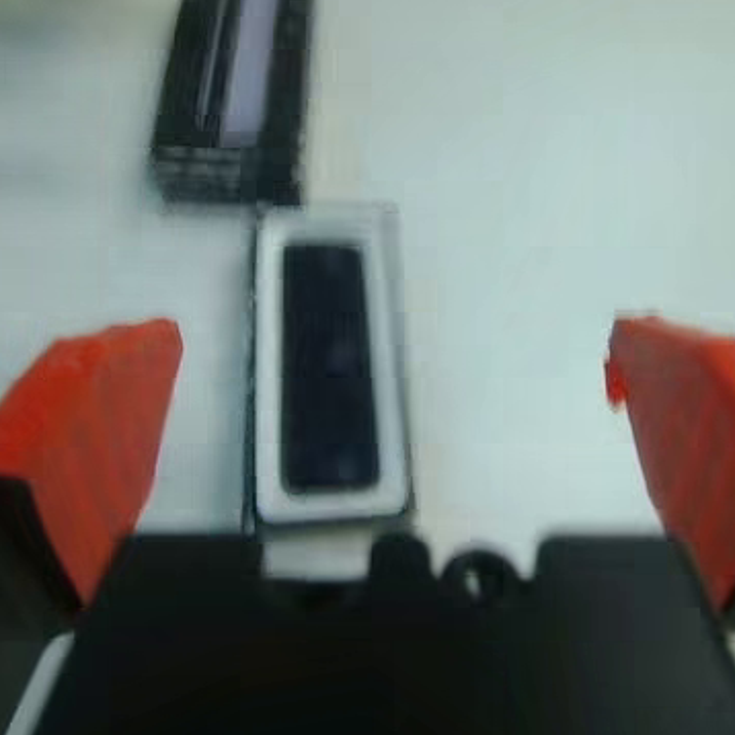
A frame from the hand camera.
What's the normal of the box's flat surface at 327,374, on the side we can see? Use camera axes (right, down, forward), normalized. [0.04, -0.41, -0.91]
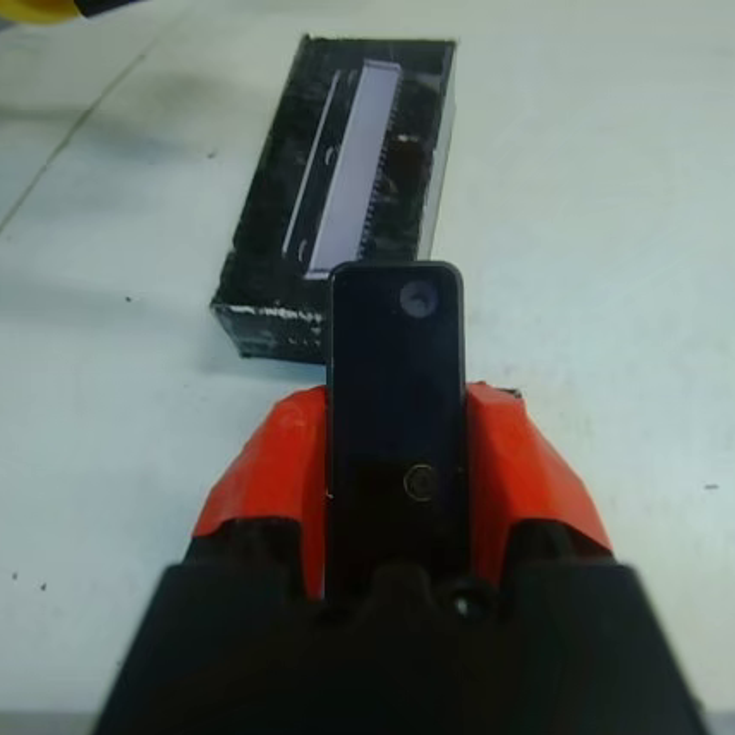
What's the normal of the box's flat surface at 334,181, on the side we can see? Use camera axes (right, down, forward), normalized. [-0.11, -0.49, -0.86]
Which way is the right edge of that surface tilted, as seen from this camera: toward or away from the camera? toward
